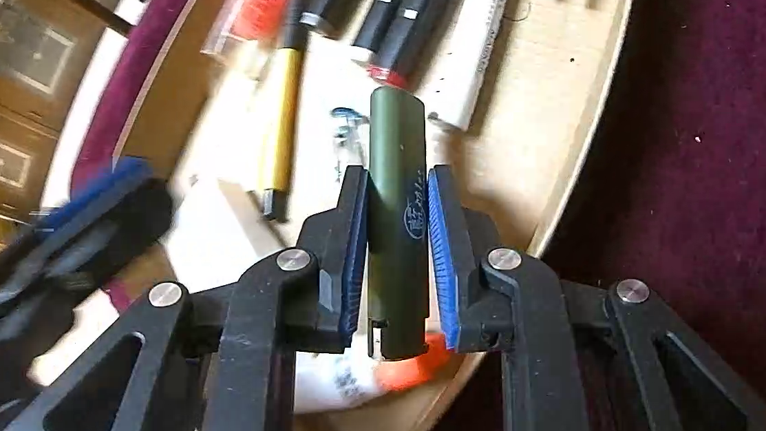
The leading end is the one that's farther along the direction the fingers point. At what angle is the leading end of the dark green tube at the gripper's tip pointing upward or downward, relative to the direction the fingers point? upward by 44 deg
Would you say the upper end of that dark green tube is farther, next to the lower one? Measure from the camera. yep
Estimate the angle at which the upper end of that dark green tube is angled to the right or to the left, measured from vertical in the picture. to the left by 1 deg
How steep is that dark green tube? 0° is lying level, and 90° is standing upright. 4 deg
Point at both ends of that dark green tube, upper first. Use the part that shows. (x=397, y=86) and (x=399, y=359)
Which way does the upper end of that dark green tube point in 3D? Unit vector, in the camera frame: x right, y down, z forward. [0.00, -0.98, 0.20]
